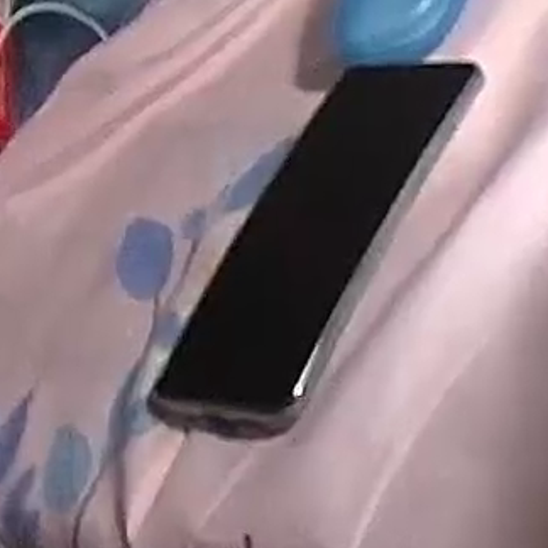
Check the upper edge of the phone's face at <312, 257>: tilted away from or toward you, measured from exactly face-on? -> away
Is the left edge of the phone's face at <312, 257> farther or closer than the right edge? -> farther
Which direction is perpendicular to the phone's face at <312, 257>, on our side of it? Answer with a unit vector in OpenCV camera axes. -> (-0.49, -0.65, -0.58)
